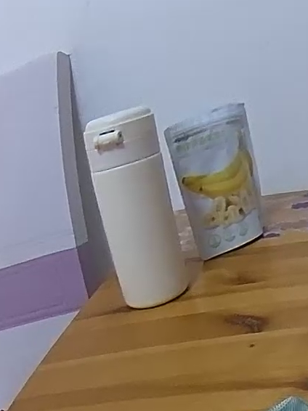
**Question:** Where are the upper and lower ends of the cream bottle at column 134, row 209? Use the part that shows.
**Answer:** column 116, row 112 and column 157, row 306

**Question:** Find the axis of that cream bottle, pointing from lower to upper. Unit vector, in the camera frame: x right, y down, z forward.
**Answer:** (-0.22, -0.94, -0.24)

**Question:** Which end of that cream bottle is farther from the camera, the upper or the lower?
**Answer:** Lower

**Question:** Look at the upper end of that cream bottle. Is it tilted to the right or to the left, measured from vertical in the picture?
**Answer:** Left

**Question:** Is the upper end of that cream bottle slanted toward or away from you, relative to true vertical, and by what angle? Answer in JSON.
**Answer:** {"direction": "toward", "degrees": 2}

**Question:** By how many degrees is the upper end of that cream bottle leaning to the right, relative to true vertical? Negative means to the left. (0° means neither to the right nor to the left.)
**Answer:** 1

